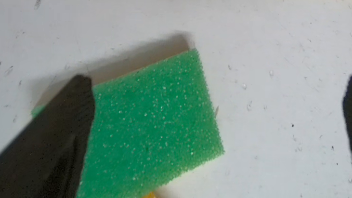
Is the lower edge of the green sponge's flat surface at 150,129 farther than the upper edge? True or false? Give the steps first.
Normal (right, down, forward): [0.24, 0.12, -0.96]
Result: true

